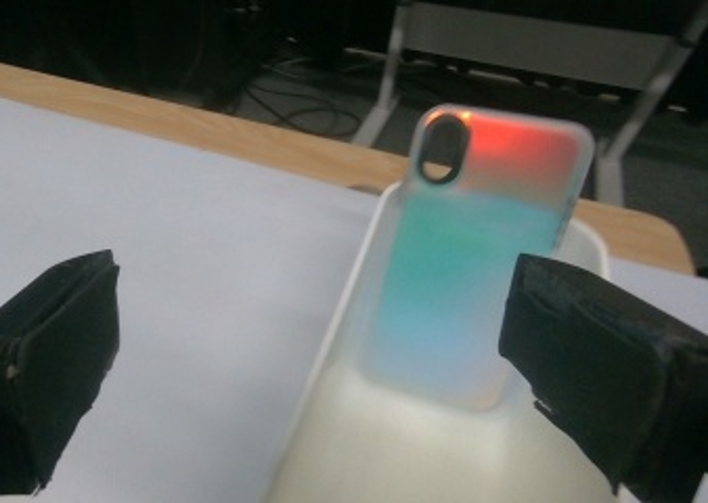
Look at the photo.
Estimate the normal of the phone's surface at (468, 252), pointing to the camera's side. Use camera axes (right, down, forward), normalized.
(-0.07, 0.31, -0.95)
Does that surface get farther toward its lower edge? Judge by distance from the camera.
yes
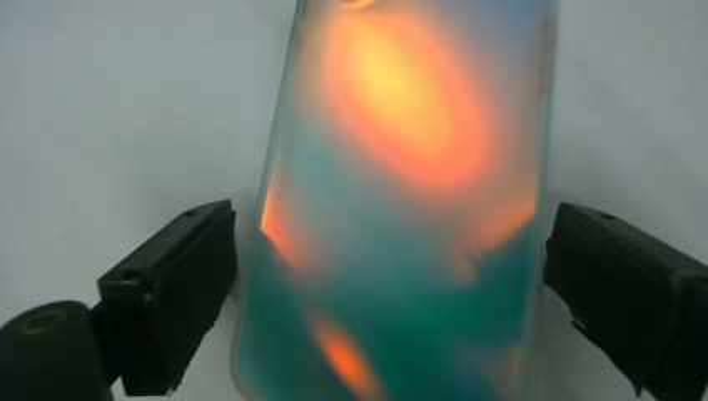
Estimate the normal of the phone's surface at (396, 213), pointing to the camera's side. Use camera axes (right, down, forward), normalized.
(0.01, -0.13, -0.99)
